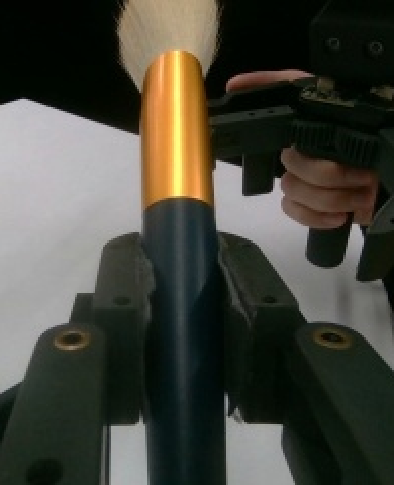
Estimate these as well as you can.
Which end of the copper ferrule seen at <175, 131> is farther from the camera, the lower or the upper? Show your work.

Ends: lower <176, 206>; upper <174, 51>
Axis, upper to lower (right, down, forward): [0.03, 0.89, -0.46]
Result: the upper end

